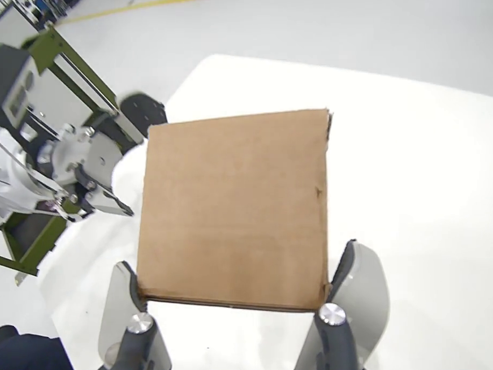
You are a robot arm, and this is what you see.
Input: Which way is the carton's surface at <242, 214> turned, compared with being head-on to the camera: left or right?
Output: Left.
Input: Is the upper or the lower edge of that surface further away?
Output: Upper.
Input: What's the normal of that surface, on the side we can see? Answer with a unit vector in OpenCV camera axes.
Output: x=-0.21, y=-0.36, z=-0.91
